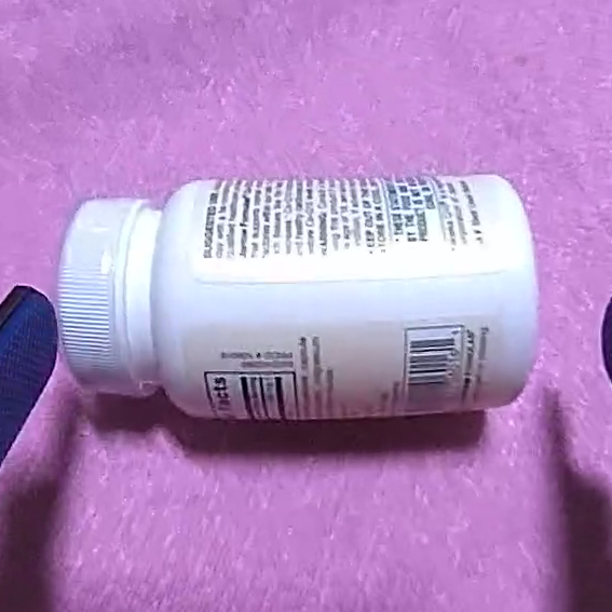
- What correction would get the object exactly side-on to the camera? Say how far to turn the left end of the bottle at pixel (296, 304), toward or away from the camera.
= turn it toward the camera by 7°
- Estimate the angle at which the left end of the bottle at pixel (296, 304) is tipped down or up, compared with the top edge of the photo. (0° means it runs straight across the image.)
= 0°
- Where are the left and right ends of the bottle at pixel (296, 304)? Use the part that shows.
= (55, 295) and (538, 295)
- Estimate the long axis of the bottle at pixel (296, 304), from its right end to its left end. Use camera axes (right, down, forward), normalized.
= [-1.00, 0.01, 0.10]
